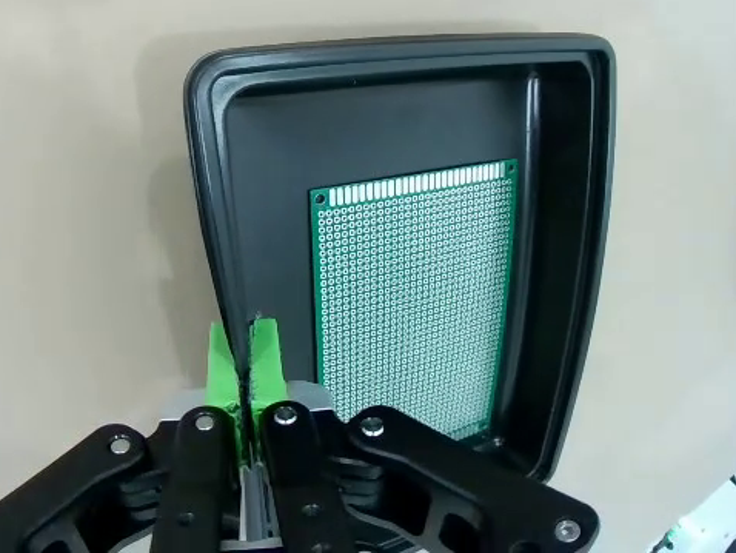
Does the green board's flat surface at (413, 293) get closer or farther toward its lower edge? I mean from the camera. Farther
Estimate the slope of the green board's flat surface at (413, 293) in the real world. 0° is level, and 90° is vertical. 2 deg
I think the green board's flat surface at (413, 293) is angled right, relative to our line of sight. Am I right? Yes
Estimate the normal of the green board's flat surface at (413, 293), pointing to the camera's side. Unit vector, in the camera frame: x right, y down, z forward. x=0.41, y=0.39, z=-0.83
